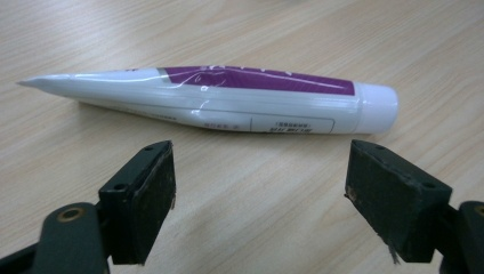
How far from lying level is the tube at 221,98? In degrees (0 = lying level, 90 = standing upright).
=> 4 degrees
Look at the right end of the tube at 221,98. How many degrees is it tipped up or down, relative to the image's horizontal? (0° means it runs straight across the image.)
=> down by 5 degrees
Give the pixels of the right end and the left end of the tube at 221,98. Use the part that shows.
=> 397,113 and 19,82
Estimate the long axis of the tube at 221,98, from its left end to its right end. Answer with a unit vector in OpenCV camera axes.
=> x=1.00, y=0.08, z=0.02
